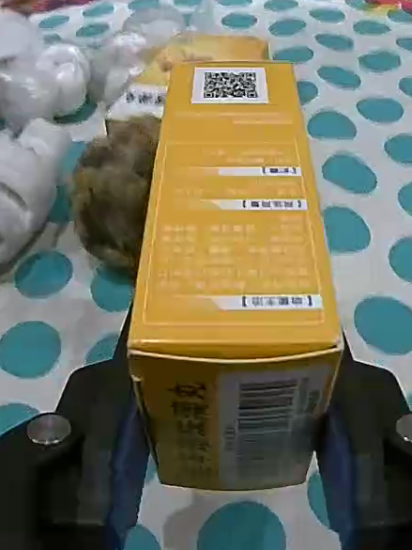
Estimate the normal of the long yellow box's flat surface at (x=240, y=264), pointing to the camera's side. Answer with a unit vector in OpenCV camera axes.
(-0.05, -0.56, -0.83)
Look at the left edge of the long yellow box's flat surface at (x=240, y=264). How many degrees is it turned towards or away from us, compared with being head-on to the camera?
0°
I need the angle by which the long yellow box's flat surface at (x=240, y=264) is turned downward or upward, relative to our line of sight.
up by 35°
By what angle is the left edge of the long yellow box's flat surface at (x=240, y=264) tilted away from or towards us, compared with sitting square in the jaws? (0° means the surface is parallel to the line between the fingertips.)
away by 1°
